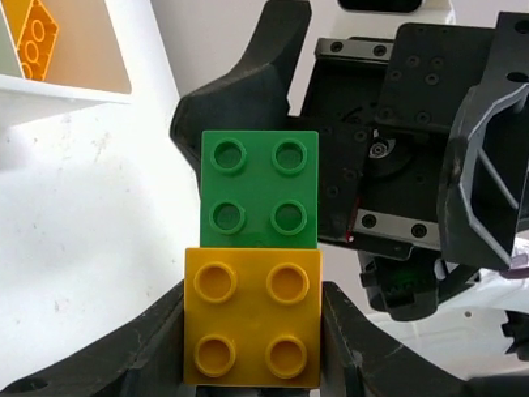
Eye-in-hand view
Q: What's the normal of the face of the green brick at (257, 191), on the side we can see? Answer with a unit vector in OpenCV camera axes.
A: [-0.01, -0.19, -0.98]
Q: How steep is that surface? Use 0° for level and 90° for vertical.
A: 76°
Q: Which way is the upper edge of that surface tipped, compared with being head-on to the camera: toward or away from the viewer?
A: away
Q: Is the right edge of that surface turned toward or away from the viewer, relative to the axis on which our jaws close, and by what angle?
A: 2° away
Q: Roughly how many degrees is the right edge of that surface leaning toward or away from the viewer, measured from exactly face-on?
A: 1° toward
